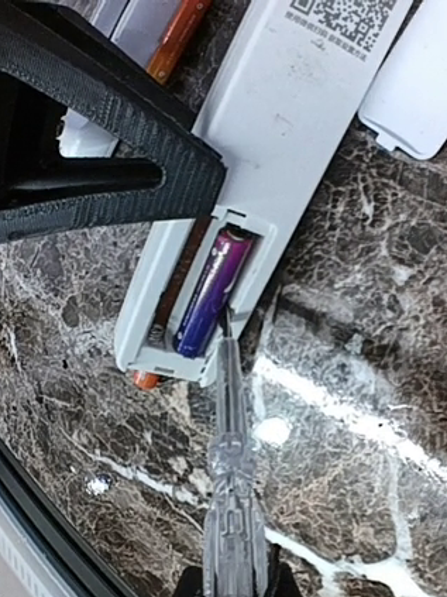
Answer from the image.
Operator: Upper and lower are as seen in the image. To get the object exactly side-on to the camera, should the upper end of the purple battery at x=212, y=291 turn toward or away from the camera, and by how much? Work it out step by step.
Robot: Ends: upper x=240, y=227; lower x=184, y=356
Axis, lower to upper (right, down, forward): x=0.37, y=-0.84, z=-0.39
Result: turn it away from the camera by 23 deg
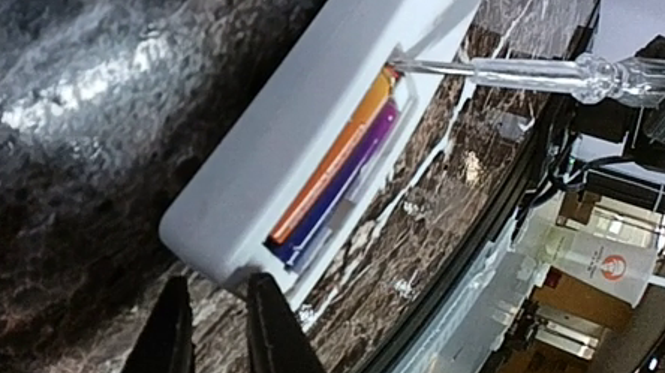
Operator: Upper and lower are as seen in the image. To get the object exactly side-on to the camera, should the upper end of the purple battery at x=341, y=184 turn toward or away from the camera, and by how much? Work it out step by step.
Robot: Ends: upper x=396, y=102; lower x=283, y=263
Axis, lower to upper (right, down, forward): x=0.56, y=-0.79, z=0.25
Result: turn it toward the camera by 16 deg
